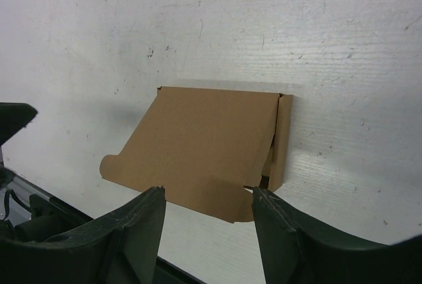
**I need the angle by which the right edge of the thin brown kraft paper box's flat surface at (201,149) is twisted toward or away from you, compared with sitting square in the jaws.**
19 degrees toward.

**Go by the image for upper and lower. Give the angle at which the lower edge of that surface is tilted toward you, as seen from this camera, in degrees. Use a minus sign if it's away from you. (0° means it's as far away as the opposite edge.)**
35

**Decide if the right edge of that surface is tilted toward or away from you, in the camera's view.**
Toward.

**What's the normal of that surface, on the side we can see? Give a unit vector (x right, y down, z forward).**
[-0.32, -0.56, -0.76]

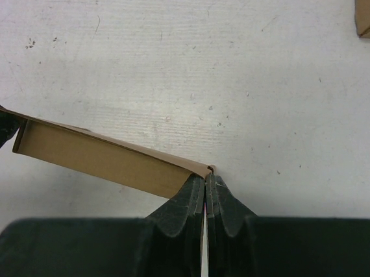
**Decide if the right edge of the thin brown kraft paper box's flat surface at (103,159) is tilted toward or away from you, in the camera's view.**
Toward.

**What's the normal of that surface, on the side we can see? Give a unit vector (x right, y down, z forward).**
[-0.17, 0.05, -0.98]

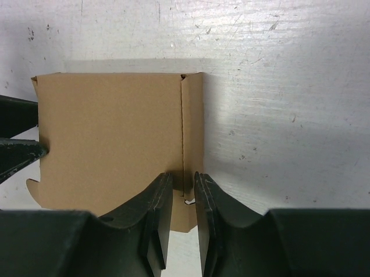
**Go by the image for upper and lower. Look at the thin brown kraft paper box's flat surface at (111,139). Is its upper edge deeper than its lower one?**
No.

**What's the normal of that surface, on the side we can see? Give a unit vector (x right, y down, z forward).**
[-0.34, 0.22, -0.92]

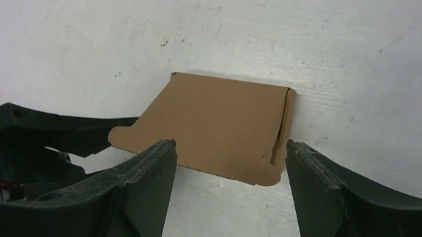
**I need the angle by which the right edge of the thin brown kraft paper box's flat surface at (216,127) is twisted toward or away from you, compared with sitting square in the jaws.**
6 degrees toward.

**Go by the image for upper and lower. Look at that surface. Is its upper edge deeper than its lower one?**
Yes.

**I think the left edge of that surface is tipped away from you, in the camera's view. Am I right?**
Yes.

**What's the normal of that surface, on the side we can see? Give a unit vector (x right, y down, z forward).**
[-0.15, -0.72, -0.68]

